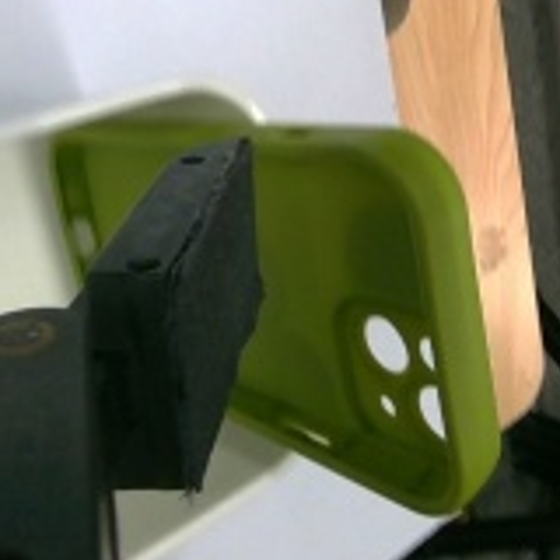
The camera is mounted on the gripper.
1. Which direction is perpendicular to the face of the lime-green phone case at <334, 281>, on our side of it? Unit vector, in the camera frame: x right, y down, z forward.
[-0.77, 0.40, -0.49]
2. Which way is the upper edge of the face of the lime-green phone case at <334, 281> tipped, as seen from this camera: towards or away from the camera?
towards
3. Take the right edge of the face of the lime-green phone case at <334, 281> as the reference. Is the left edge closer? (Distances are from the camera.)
no
